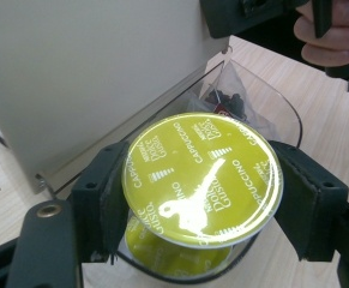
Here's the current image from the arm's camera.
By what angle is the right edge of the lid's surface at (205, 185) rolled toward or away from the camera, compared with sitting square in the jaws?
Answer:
toward by 5 deg
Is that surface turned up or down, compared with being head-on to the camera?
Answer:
up
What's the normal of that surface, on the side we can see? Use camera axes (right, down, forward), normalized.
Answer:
(-0.09, -0.60, -0.80)
